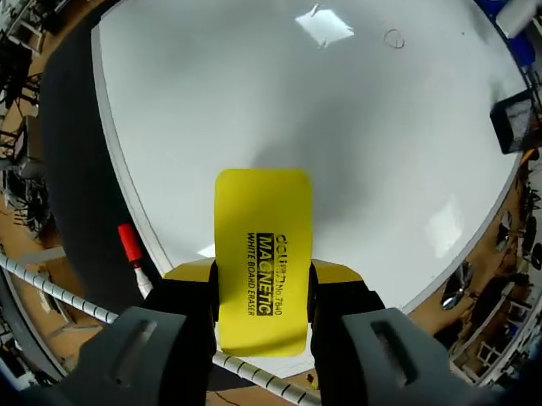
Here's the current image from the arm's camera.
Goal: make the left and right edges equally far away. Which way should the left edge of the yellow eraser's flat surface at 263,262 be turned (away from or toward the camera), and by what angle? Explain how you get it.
Normal (right, down, forward): (0.07, -0.07, -1.00)
Result: turn it 2° away from the camera
